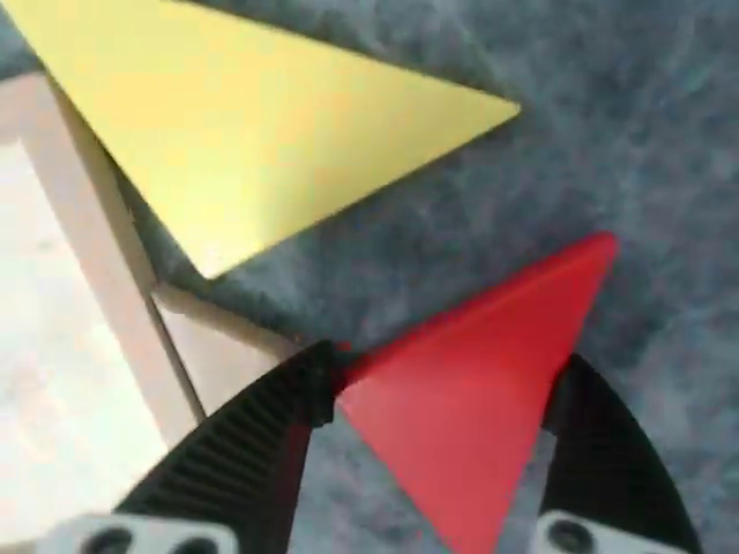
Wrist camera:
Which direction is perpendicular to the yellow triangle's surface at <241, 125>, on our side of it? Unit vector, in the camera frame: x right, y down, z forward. [-0.05, 0.37, -0.93]
